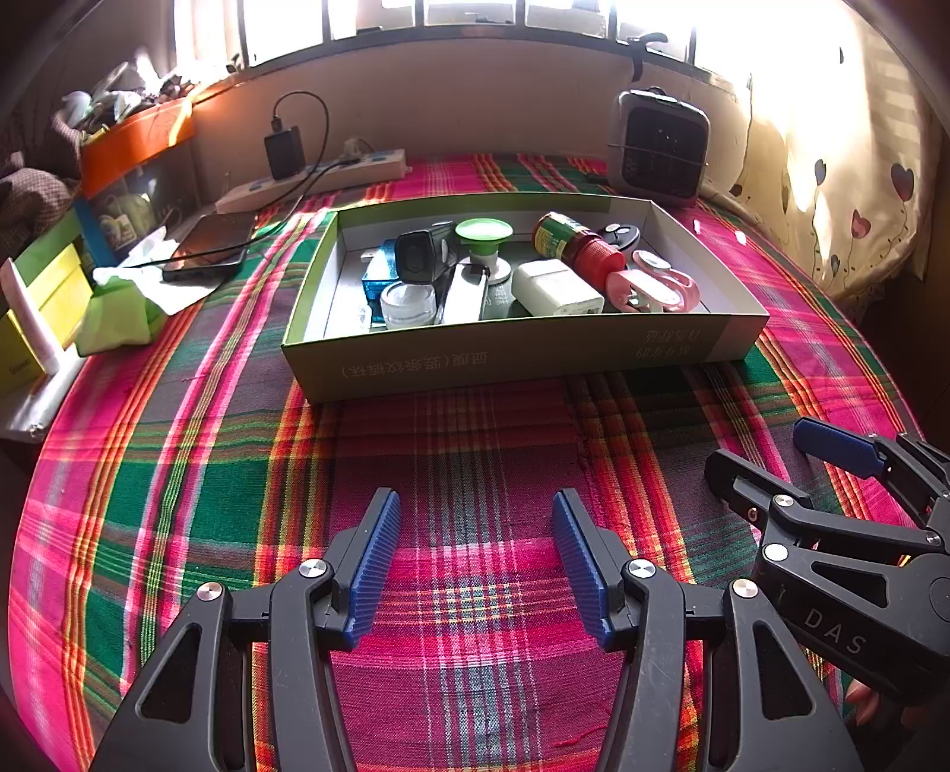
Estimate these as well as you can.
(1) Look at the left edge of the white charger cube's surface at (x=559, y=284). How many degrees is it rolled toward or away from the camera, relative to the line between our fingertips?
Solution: 2° toward the camera
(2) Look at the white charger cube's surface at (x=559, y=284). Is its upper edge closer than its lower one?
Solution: No
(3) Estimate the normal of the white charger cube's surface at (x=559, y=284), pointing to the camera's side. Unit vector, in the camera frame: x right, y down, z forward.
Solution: (0.05, -0.65, -0.76)
